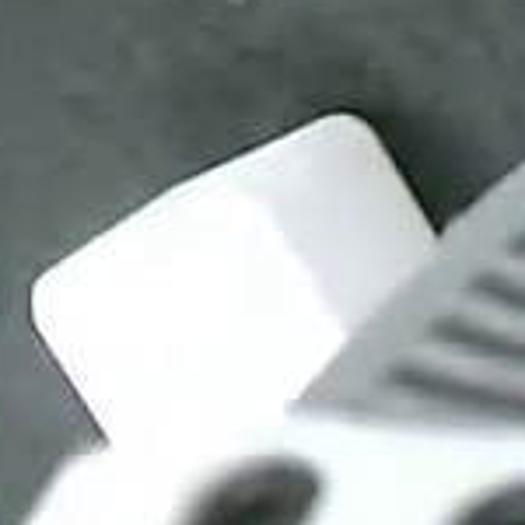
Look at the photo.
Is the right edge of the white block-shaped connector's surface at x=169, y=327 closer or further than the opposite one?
closer
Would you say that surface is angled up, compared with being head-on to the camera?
no
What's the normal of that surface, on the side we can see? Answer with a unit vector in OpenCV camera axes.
[-0.52, 0.49, -0.70]
